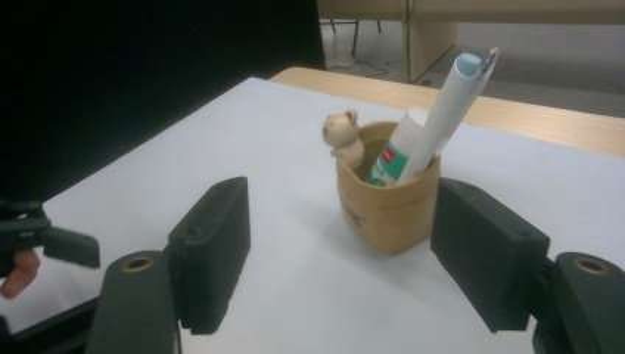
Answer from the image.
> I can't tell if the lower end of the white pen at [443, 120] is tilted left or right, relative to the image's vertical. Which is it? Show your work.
Ends: lower [403, 186]; upper [488, 44]
Result: Left
